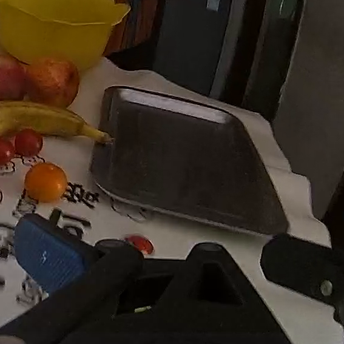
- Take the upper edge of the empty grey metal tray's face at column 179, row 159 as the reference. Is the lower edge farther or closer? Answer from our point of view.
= closer
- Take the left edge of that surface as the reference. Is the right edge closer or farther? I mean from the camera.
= farther
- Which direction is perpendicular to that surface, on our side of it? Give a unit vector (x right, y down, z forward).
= (0.30, -0.86, -0.42)
